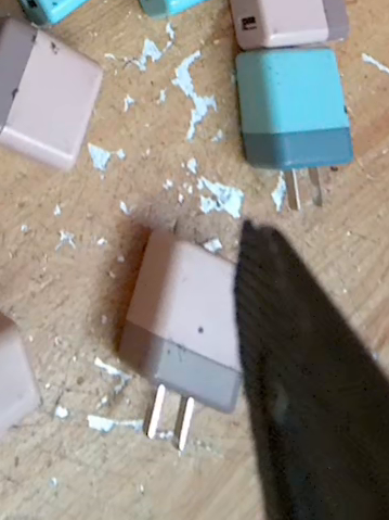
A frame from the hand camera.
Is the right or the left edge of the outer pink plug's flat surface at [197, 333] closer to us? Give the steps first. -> Normal (right, down, forward): x=0.47, y=0.11, z=-0.88
Result: Left.
